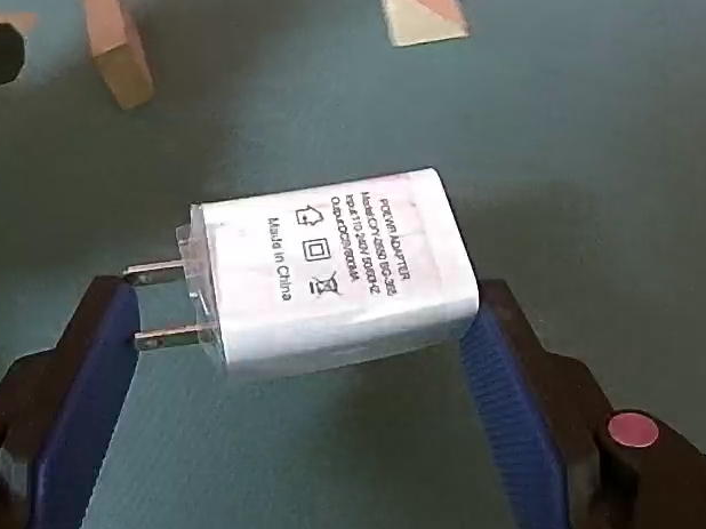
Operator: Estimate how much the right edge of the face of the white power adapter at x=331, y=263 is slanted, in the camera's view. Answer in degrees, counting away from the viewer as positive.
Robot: 5
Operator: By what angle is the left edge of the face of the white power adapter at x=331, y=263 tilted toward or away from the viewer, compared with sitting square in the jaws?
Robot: Toward by 1 degree.
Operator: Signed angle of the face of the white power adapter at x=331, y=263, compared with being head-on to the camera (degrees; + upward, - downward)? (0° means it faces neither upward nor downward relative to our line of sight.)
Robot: 25
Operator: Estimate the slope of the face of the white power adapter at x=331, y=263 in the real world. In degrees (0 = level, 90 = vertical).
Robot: 16 degrees.
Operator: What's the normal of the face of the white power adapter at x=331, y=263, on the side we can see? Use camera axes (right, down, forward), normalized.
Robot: [0.10, -0.41, -0.90]
